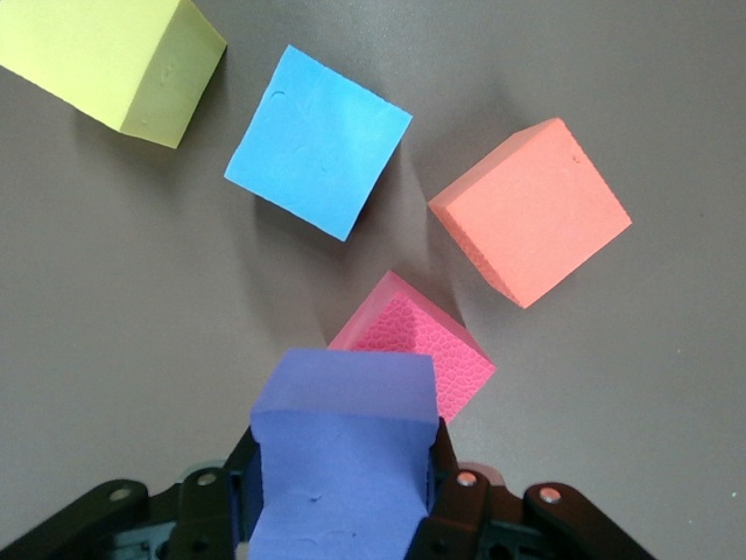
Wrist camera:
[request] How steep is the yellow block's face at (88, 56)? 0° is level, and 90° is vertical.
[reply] 2°
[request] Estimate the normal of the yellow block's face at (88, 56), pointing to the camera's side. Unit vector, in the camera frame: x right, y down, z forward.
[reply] (0.05, 0.19, -0.98)
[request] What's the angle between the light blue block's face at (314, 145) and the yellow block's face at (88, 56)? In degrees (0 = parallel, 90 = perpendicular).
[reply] 1°
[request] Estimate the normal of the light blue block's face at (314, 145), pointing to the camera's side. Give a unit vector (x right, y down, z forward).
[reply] (0.04, 0.17, -0.98)
